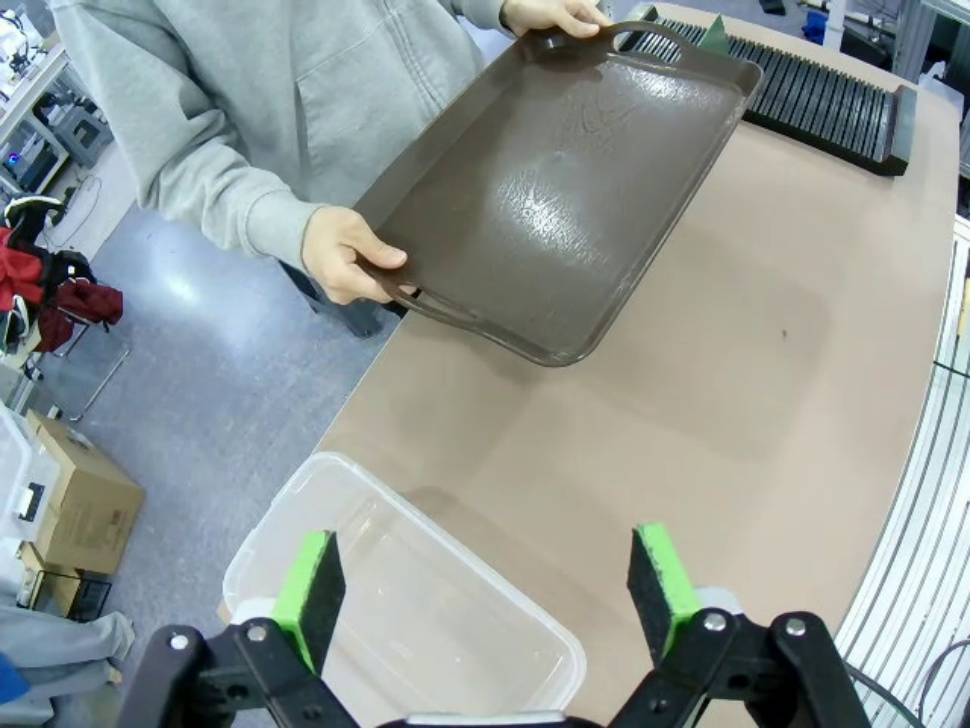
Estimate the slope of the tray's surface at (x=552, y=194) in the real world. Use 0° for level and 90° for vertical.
6 deg.
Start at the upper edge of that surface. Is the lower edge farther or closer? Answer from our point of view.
Closer.
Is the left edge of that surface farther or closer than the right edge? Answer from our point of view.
Farther.
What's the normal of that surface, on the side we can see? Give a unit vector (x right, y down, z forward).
x=-0.35, y=-0.38, z=-0.86
